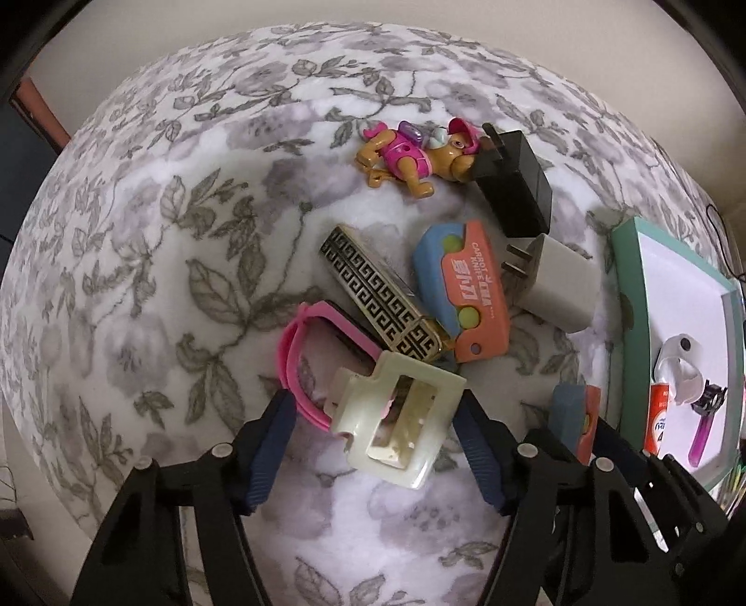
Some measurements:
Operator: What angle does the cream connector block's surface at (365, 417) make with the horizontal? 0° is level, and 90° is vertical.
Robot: 3 degrees
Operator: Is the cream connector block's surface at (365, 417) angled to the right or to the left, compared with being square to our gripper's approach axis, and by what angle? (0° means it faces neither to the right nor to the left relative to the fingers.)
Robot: 0 degrees
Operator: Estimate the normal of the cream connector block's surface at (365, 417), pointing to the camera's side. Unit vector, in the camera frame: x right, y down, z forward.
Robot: x=0.01, y=-0.21, z=-0.98
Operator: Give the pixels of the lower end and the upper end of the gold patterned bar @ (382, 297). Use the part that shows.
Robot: (435, 362) and (328, 233)
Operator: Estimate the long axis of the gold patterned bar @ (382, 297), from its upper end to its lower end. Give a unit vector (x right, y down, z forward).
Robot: x=0.57, y=0.71, z=-0.40
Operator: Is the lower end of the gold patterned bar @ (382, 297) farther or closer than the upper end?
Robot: closer
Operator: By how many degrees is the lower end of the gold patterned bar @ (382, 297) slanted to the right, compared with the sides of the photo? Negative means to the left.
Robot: 40
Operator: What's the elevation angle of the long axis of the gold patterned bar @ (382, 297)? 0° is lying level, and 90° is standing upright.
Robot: 11 degrees
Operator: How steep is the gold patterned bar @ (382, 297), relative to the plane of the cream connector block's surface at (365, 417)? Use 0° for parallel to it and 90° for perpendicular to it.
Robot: 15 degrees
